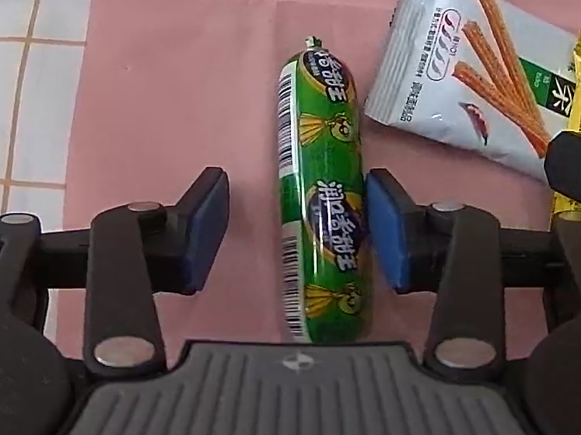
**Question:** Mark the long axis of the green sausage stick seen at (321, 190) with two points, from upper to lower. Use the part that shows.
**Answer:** (316, 37) and (326, 343)

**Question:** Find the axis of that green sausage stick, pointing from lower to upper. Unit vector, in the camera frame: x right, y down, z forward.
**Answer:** [-0.01, -0.97, 0.25]

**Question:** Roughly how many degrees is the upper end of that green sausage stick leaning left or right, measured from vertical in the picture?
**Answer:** 2 degrees left

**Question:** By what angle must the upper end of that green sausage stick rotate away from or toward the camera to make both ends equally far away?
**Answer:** turn it 18 degrees toward the camera

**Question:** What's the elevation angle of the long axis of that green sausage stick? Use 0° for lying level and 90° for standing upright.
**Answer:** 4 degrees

